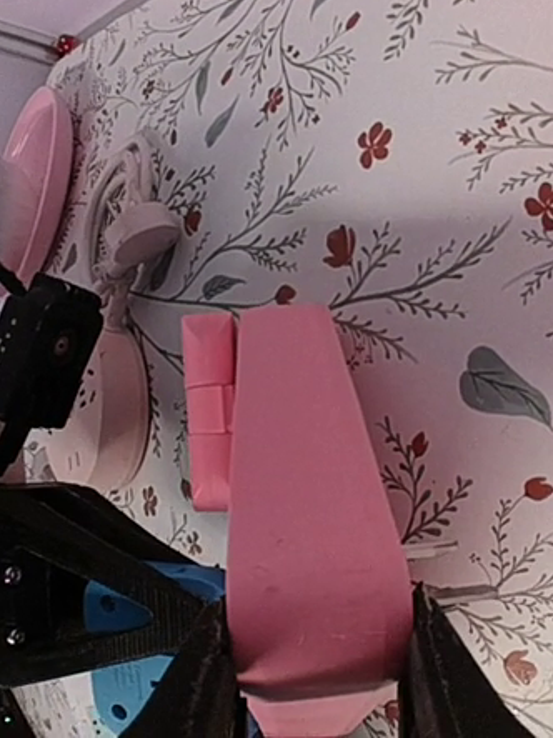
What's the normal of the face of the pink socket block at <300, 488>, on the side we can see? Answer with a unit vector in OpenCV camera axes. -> [-0.04, -0.86, -0.50]
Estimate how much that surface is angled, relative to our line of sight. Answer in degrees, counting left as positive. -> 2
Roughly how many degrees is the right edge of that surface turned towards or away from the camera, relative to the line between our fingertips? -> Away by 1°.
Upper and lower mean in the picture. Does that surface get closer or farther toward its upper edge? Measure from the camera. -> Farther.
